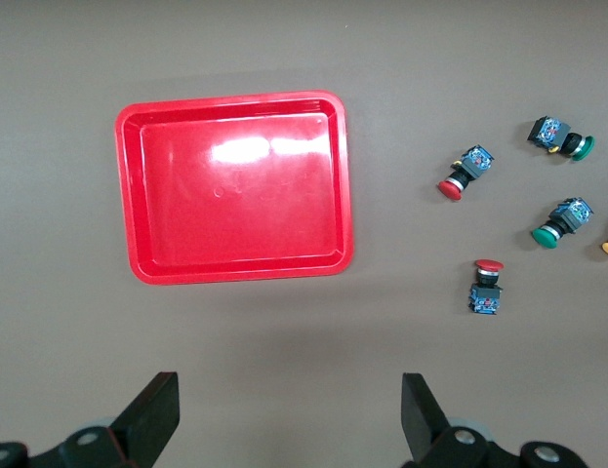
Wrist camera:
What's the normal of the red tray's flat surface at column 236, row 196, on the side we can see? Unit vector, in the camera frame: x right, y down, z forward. [-0.04, 0.09, -0.99]
